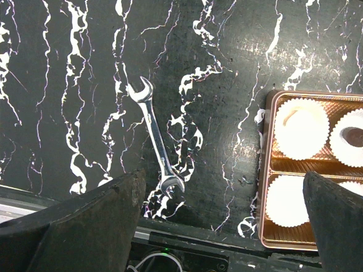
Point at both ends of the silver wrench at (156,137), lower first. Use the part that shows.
(174,195) and (137,77)
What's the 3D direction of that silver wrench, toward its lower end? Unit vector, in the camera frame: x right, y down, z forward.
[0.28, 0.95, 0.16]
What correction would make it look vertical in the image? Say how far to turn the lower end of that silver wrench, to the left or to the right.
turn it left by 18°
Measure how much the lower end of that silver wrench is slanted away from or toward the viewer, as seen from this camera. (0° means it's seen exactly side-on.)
away by 8°
